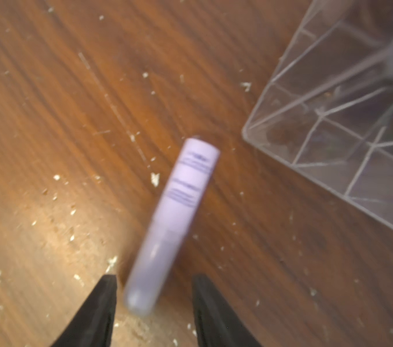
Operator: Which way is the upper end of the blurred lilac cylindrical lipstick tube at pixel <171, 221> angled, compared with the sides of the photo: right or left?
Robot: right
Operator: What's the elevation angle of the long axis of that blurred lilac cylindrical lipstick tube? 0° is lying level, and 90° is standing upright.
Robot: 2 deg
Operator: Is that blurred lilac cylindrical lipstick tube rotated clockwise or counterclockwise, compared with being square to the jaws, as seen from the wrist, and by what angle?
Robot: 26 deg clockwise
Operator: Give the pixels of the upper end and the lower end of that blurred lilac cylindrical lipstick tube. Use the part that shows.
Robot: <204, 141> and <133, 312>
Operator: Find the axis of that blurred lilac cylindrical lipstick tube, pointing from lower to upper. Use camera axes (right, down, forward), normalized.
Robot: [0.39, -0.91, 0.09]
